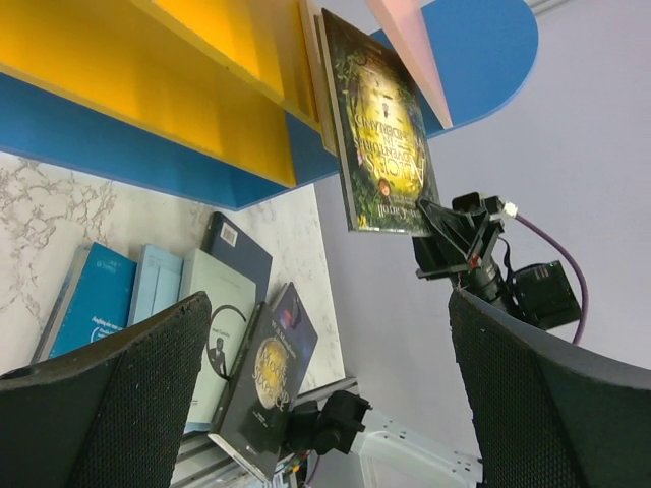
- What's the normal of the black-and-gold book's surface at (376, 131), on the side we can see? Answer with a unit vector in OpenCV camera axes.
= x=0.68, y=-0.21, z=-0.70
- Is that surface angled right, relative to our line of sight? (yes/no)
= yes
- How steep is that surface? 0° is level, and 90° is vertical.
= 18 degrees
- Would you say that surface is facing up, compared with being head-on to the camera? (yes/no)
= yes
